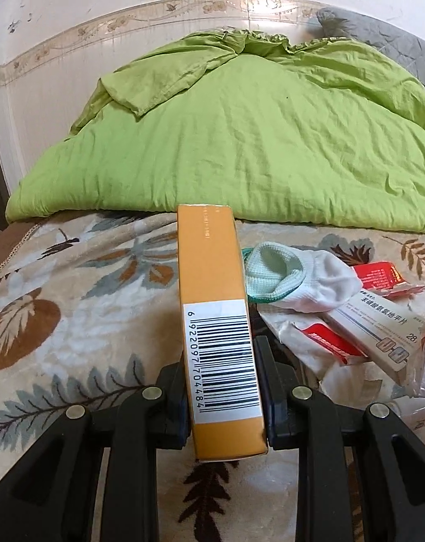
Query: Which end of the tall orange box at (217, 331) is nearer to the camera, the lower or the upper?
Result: Lower
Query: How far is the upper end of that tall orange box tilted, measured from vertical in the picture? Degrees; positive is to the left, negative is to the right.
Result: 6
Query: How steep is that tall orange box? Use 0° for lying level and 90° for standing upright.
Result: 24 deg
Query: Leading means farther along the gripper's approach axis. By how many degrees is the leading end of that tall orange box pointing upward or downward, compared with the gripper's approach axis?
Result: Up by 48 deg
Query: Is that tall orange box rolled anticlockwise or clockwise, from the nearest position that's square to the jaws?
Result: Anticlockwise
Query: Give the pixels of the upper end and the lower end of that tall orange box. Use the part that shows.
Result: (205, 202) and (232, 459)
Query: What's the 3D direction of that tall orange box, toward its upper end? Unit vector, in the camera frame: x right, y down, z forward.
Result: (-0.08, -0.88, 0.47)
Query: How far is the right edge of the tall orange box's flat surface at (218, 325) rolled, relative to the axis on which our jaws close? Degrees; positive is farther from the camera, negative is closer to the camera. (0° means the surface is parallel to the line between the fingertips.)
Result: 3
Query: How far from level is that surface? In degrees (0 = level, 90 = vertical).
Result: 24 deg
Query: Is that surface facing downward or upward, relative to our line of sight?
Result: Up
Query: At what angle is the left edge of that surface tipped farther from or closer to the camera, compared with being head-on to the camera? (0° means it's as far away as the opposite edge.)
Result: Closer by 2 deg
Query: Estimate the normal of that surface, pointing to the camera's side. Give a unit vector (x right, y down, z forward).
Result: (0.01, -0.47, -0.88)
